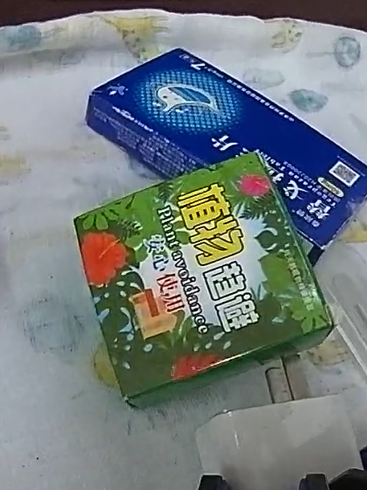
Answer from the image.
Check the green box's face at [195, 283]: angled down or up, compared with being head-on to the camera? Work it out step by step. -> Normal (right, down, forward): [-0.20, -0.43, -0.88]
Result: Up
